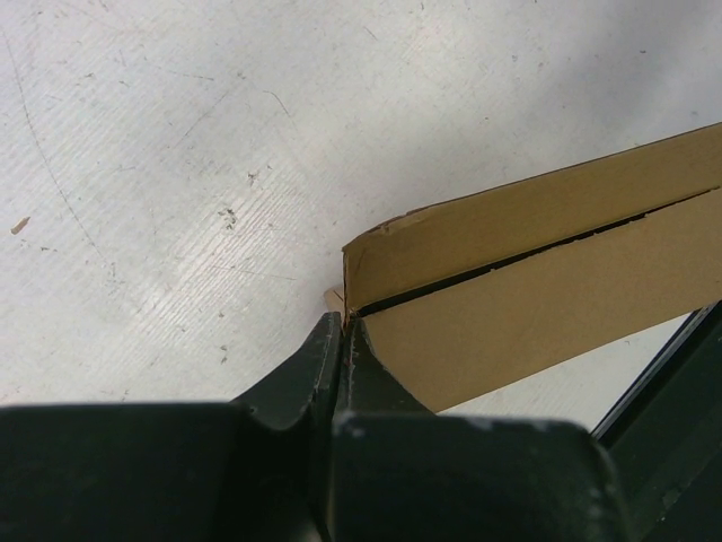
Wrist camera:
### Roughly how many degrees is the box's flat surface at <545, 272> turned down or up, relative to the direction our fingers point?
39 degrees up

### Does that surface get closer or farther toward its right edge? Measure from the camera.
farther

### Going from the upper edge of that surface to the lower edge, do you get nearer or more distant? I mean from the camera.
more distant

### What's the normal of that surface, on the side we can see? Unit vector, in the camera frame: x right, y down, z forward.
x=0.22, y=0.19, z=-0.96

